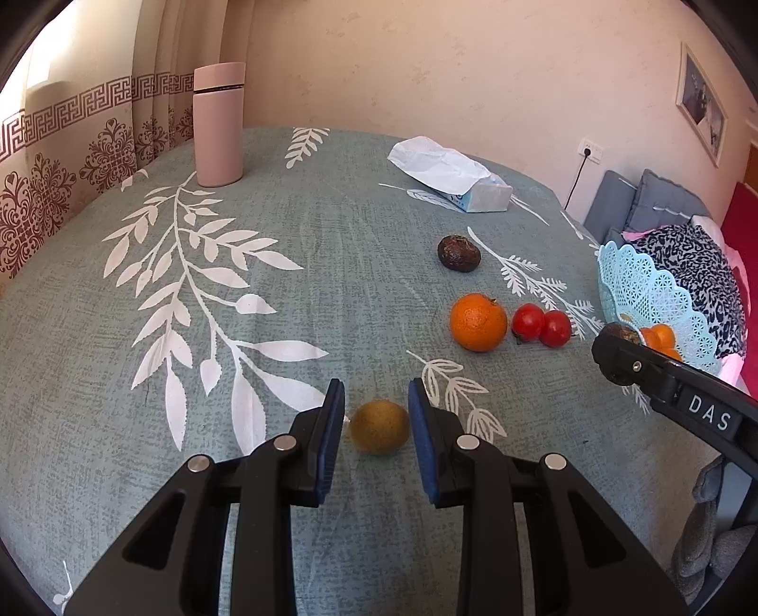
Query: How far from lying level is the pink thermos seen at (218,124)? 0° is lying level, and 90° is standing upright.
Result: 88°
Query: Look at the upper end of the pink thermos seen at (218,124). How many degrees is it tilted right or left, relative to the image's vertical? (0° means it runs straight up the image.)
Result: Right by 2°
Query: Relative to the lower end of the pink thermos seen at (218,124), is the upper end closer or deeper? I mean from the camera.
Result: Closer
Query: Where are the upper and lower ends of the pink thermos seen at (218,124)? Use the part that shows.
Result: (224,62) and (219,187)
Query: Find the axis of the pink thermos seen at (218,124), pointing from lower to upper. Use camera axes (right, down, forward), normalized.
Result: [0.22, -0.70, -0.68]
